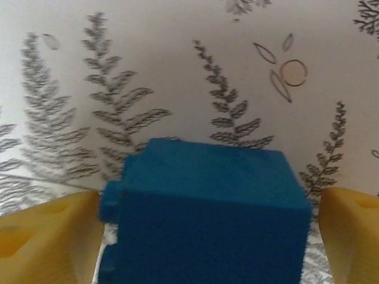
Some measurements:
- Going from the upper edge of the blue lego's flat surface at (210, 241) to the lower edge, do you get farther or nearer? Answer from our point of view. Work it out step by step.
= Normal (right, down, forward): [-0.07, 0.28, -0.96]
Result: farther
